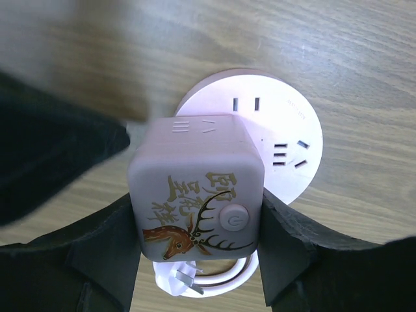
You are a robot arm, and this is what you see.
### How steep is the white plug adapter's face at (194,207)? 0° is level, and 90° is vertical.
4°

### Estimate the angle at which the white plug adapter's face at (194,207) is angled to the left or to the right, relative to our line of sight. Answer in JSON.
{"direction": "none", "degrees": 0}

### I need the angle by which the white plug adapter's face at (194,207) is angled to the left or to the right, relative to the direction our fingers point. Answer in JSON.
{"direction": "right", "degrees": 3}

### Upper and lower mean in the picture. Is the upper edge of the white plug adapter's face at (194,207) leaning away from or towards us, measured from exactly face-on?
towards

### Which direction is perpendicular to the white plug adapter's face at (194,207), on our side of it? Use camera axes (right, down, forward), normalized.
x=0.04, y=0.37, z=-0.93

